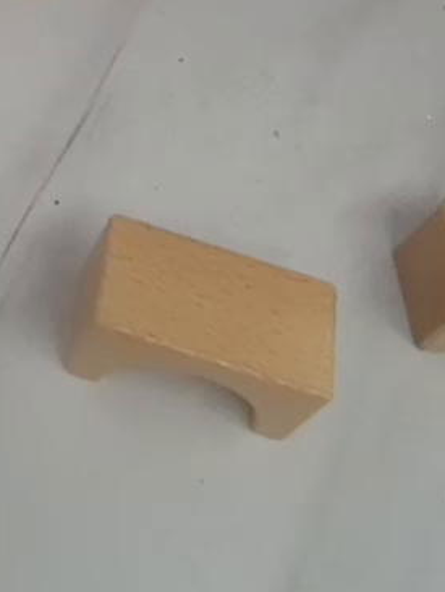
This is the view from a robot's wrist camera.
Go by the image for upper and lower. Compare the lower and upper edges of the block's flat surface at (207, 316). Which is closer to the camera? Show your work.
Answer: Normal (right, down, forward): (0.35, -0.39, -0.85)
Result: Lower
